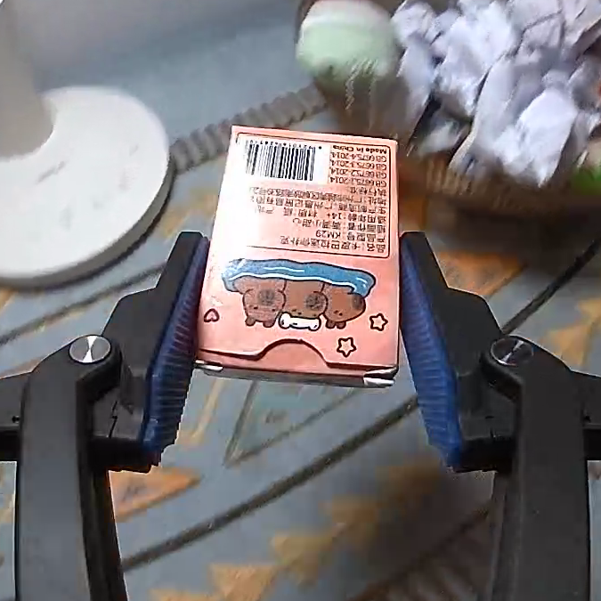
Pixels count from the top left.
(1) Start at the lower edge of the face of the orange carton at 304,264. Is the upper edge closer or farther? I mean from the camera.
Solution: Farther
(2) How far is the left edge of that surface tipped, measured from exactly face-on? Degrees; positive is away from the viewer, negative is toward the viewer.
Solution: -3
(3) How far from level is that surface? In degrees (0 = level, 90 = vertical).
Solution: 14 degrees
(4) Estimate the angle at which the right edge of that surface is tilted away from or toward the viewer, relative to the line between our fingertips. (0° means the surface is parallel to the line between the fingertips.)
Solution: Away by 1 degree
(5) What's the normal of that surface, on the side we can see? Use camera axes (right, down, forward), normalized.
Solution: (0.04, -0.29, -0.96)
